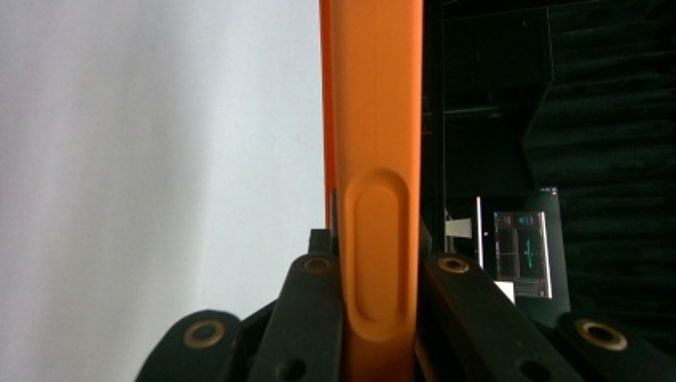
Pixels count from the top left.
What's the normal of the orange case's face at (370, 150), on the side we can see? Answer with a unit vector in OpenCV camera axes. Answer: x=-0.03, y=0.29, z=-0.96
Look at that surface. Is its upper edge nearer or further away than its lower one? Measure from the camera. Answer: nearer
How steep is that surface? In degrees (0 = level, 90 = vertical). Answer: 74 deg
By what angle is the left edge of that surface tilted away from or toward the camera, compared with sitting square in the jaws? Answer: away from the camera by 2 deg
